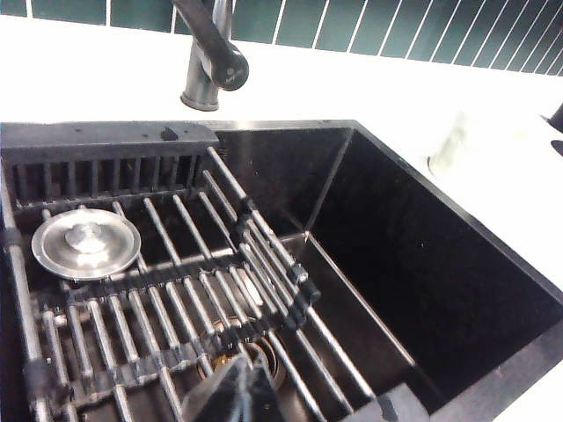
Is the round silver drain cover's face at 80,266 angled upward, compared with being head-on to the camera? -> yep
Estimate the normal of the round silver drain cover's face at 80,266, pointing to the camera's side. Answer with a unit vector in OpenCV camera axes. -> x=0.30, y=-0.73, z=-0.61
